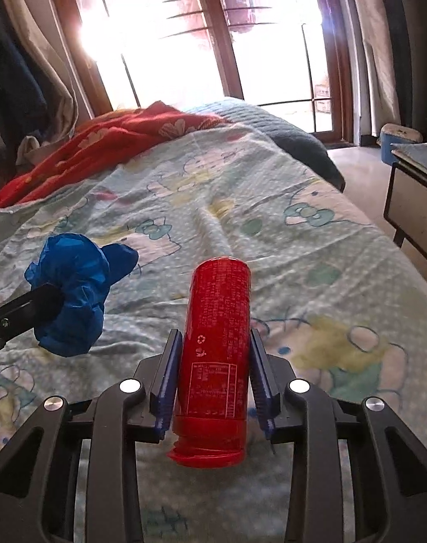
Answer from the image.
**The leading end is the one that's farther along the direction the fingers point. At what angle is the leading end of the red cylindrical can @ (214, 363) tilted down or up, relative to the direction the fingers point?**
up by 45 deg

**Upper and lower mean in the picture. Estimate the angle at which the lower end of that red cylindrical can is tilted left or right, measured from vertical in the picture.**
left by 3 deg

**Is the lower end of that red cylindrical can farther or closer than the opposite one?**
closer

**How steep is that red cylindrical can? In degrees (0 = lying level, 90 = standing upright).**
11 deg

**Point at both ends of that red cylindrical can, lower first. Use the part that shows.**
(209, 468) and (219, 256)

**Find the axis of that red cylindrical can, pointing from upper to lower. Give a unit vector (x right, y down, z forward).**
[-0.05, 0.85, -0.52]

